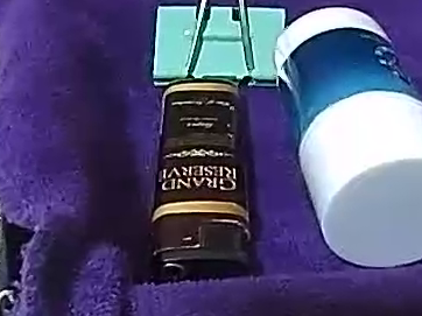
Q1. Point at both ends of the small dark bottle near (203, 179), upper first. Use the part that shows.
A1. (208, 79) and (201, 280)

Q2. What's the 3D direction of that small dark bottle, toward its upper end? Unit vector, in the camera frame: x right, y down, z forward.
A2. x=0.01, y=-0.62, z=0.79

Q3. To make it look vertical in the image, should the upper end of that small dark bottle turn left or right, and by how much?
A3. Turn it 2 degrees left

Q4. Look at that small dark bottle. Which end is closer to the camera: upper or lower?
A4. The lower end

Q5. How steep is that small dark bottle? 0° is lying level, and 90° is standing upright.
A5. 2 degrees

